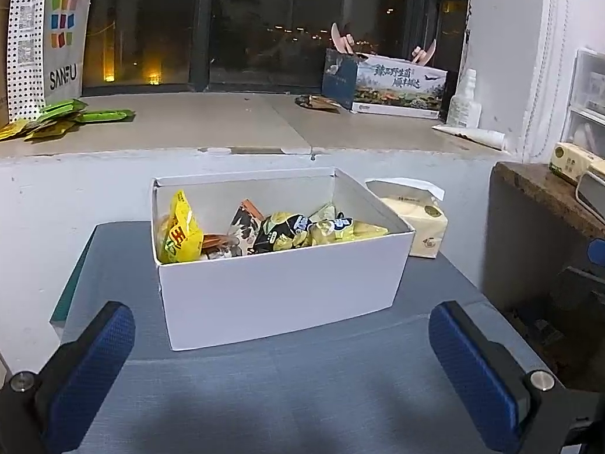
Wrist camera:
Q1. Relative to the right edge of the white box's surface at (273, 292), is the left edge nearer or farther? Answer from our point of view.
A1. nearer

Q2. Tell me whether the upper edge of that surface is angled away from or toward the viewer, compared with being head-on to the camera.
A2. toward

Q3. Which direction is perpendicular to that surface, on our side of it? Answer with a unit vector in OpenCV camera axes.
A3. [0.37, 0.51, -0.78]

